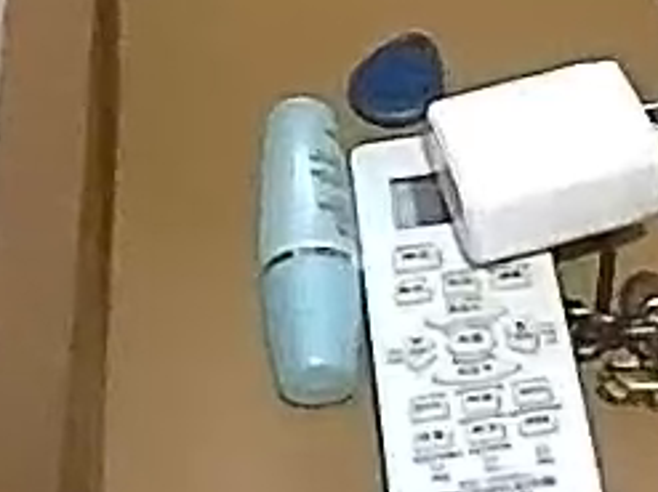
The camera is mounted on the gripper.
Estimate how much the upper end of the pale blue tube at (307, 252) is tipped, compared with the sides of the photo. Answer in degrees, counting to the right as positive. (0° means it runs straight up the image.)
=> -4
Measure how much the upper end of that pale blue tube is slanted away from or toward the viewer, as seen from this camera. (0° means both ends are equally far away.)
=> 35° away.
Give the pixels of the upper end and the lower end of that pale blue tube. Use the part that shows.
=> (295, 96) and (319, 407)
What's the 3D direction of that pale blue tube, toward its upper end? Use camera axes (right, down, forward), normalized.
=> x=-0.07, y=-0.82, z=0.57
